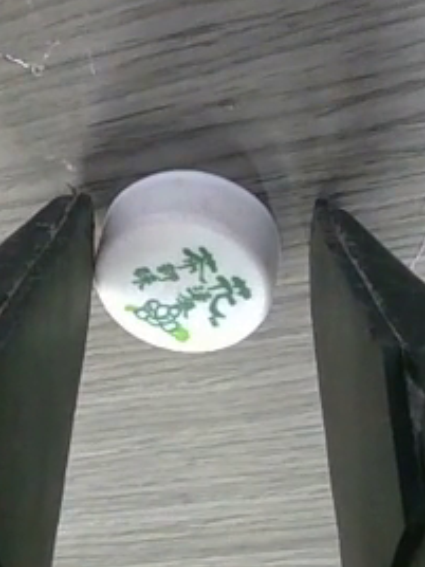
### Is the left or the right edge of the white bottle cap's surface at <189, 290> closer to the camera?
Right

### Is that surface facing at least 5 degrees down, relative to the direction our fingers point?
No

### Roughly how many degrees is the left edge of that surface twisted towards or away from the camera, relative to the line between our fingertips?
Away by 8 degrees

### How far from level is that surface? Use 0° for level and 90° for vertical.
1 degree

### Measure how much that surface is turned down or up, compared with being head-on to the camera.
Down by 40 degrees

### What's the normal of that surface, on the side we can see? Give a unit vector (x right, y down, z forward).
[-0.14, 0.63, -0.76]

